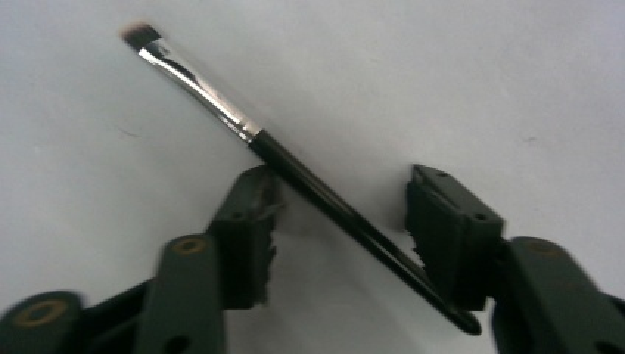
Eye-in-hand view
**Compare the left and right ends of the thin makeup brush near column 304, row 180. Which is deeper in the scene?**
The right end

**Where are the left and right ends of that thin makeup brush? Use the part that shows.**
column 127, row 27 and column 478, row 332

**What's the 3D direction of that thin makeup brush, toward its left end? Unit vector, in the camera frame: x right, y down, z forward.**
(-0.75, -0.65, -0.12)

